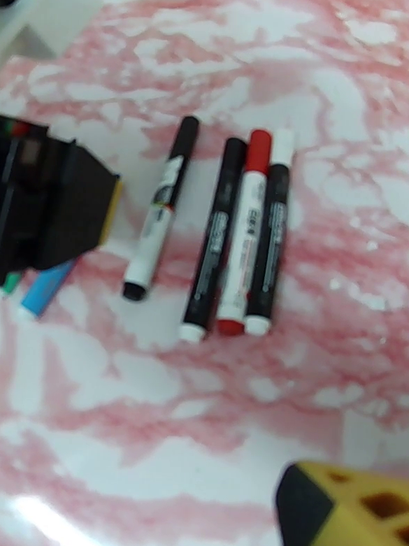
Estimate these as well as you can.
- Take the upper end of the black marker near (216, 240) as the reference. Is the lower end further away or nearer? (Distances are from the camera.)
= nearer
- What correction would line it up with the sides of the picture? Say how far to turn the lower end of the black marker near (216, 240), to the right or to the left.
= turn it 13 degrees right
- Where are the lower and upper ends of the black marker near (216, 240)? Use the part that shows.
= (190, 342) and (237, 138)
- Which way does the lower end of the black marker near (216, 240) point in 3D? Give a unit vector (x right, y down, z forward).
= x=-0.23, y=0.90, z=-0.36
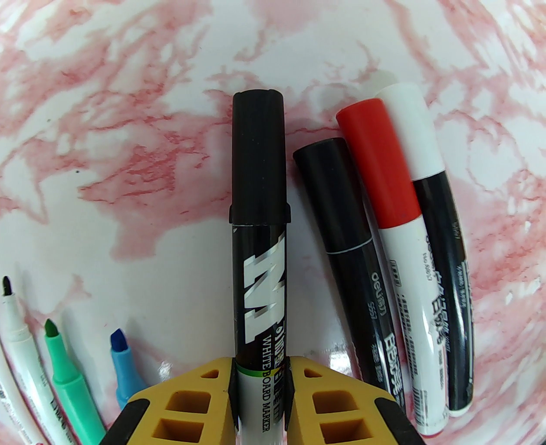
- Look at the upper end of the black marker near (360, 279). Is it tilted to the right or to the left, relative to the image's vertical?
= left
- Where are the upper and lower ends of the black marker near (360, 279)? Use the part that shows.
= (317, 142) and (387, 415)
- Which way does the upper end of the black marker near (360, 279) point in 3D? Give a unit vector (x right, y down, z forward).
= x=-0.31, y=-0.95, z=-0.05
